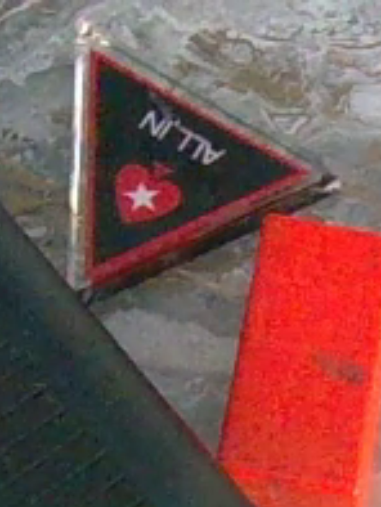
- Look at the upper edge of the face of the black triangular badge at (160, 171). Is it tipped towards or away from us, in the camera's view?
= away
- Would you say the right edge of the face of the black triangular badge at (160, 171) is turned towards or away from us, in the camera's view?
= towards
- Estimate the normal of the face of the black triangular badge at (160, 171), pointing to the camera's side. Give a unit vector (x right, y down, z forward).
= [-0.12, -0.49, -0.87]
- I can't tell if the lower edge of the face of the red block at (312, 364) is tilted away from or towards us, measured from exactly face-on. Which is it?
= towards
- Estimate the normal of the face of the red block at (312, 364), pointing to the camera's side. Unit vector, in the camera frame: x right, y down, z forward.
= [-0.11, -0.48, -0.87]
